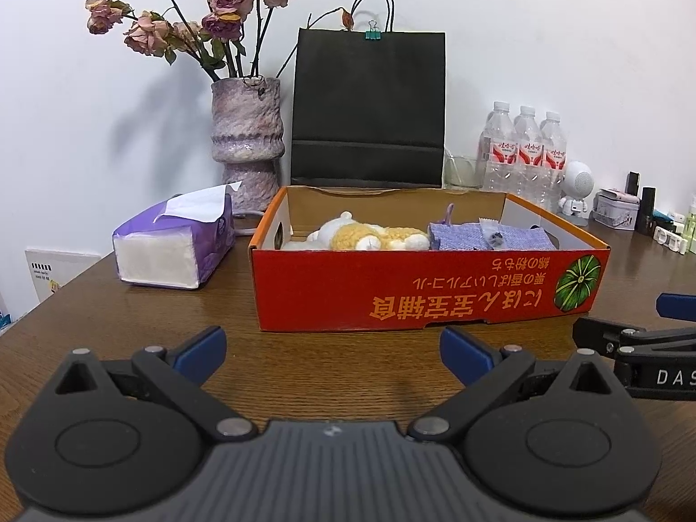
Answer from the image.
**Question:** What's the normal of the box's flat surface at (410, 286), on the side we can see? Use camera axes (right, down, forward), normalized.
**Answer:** x=0.08, y=0.45, z=-0.89

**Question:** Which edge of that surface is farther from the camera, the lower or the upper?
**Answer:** Lower.

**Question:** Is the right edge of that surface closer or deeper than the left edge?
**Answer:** Deeper.

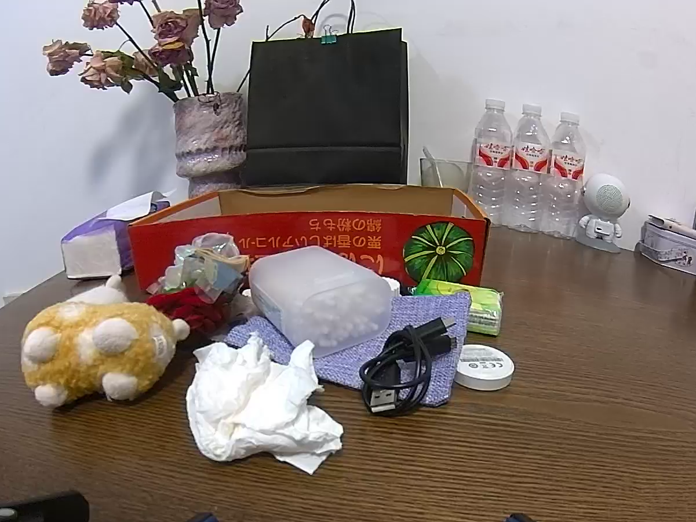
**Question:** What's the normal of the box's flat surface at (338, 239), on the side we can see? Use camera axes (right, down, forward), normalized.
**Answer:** x=-0.11, y=0.31, z=-0.94

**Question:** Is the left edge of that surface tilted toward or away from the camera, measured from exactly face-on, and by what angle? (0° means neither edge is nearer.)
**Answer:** 8 degrees away.

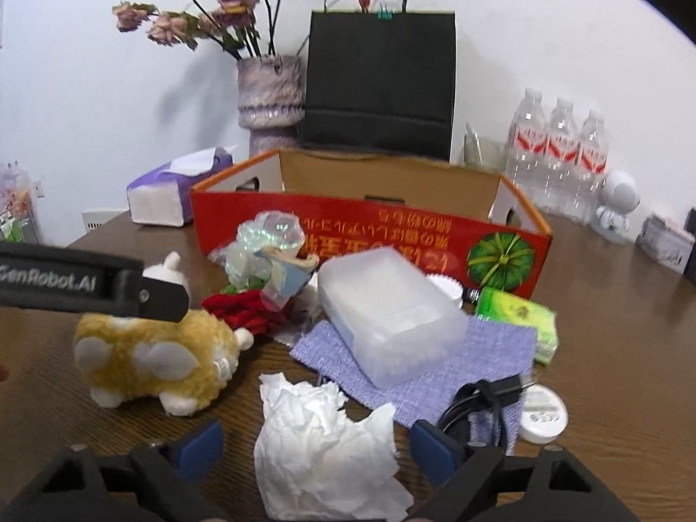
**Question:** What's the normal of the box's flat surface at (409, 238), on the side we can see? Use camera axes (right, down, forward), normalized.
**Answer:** x=-0.21, y=0.48, z=-0.85

